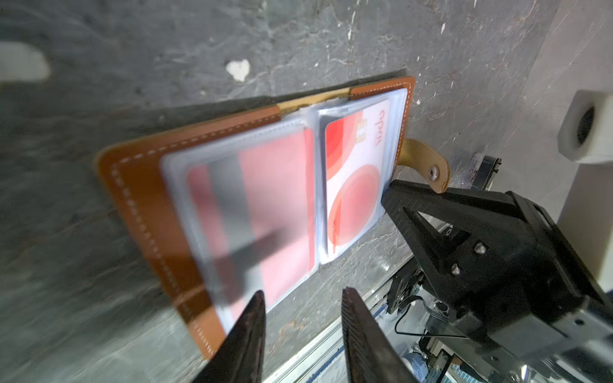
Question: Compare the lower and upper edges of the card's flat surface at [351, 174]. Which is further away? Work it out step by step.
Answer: Normal (right, down, forward): (0.65, 0.39, -0.65)
Result: lower

